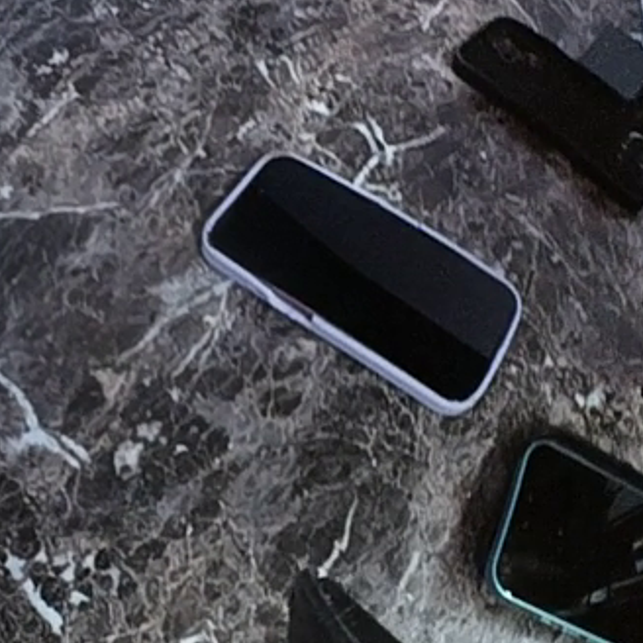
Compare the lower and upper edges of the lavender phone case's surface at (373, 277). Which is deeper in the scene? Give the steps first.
Normal (right, down, forward): [0.15, -0.43, -0.89]
Result: the upper edge
